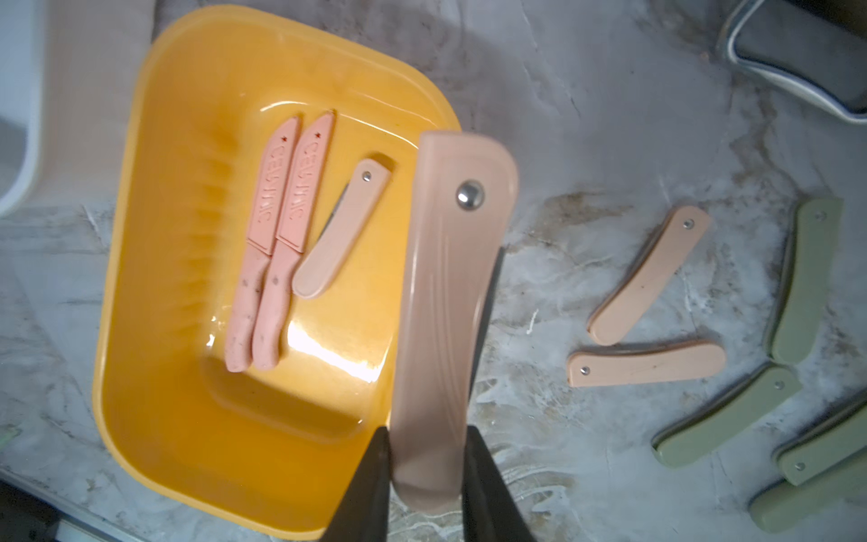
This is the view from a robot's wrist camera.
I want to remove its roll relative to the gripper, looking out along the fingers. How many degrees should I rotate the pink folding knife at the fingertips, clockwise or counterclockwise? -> turn it 8 deg counterclockwise
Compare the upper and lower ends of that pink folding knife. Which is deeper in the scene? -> lower
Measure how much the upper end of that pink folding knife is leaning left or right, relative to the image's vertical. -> 10 deg right
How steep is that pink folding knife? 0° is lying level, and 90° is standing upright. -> 7 deg
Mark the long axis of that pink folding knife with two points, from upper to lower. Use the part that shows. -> (475, 133) and (411, 508)
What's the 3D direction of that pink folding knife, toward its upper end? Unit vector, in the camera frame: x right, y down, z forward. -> [0.16, -0.95, -0.28]
